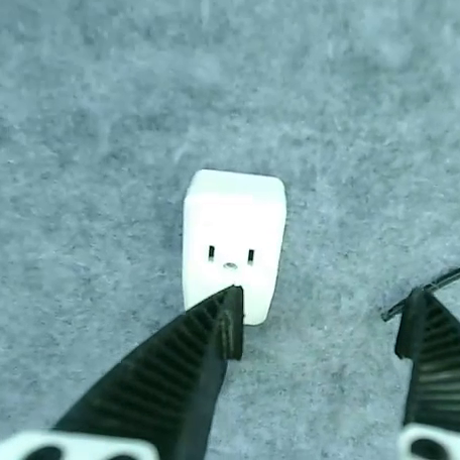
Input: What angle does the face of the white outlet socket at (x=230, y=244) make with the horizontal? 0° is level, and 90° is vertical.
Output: 3 degrees.
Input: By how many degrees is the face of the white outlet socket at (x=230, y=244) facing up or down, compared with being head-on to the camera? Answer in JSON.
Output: {"direction": "down", "degrees": 30}
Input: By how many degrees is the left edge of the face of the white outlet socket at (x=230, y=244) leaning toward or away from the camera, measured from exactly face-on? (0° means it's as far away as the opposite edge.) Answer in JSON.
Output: {"direction": "away", "degrees": 6}
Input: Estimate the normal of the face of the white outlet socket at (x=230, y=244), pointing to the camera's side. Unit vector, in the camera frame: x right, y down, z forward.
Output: [-0.10, 0.48, -0.87]
